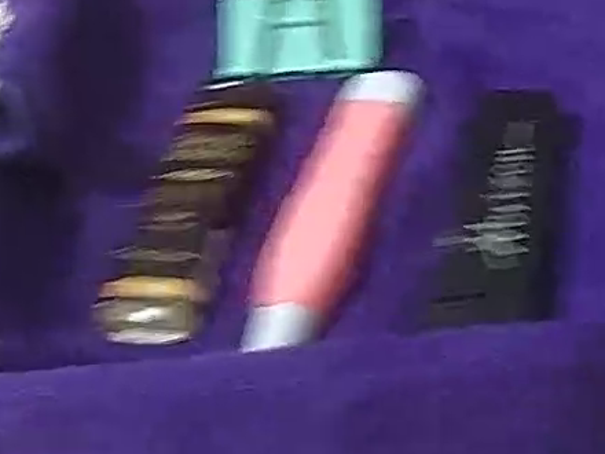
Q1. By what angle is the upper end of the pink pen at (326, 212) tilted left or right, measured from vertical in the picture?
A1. 23° right

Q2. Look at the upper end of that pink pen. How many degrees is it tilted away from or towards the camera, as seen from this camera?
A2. 41° away from the camera

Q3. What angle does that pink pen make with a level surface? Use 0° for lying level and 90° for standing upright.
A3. 2°

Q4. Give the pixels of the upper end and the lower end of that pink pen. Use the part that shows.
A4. (392, 66) and (266, 360)

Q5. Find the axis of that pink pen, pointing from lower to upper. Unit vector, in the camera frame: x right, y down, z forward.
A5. (0.32, -0.73, 0.61)

